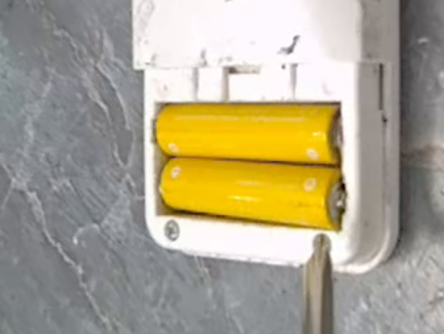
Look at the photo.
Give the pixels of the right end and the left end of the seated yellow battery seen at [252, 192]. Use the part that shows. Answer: [345, 203] and [158, 181]
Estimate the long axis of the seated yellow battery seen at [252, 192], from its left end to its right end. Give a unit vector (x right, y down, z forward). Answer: x=0.77, y=0.08, z=-0.64
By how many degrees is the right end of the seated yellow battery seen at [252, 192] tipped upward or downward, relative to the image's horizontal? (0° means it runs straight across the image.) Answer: down by 7 degrees
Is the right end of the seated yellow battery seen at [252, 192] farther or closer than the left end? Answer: closer
